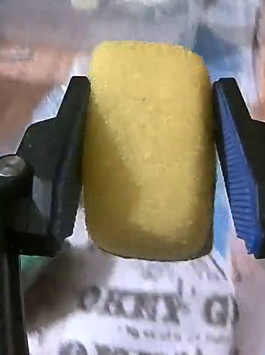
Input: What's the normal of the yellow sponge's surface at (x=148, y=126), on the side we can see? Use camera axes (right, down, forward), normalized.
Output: x=-0.11, y=-0.38, z=-0.92
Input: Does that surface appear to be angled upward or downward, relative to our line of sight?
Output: up
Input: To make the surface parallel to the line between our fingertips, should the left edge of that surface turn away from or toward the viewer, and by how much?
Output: turn it 4° toward the viewer
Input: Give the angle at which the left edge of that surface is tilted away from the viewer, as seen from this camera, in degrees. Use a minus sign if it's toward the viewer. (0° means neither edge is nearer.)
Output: 5
